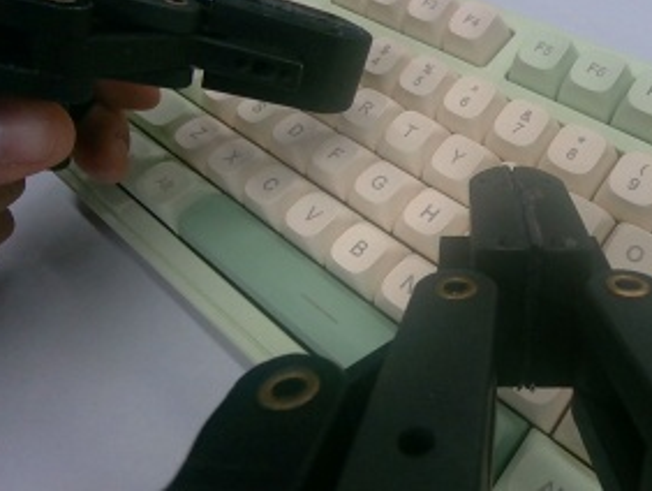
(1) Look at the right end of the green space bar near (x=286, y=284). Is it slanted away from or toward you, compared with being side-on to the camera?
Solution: Toward me
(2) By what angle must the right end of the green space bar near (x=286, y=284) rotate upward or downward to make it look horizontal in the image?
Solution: Turn it upward by 38 deg
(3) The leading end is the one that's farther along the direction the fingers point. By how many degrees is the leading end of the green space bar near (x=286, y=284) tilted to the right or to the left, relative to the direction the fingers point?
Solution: To the left by 56 deg
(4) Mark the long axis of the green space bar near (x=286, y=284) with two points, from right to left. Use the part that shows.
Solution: (x=378, y=355) and (x=188, y=207)
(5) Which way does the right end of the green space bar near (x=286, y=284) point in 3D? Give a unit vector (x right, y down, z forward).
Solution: [0.65, 0.47, -0.59]
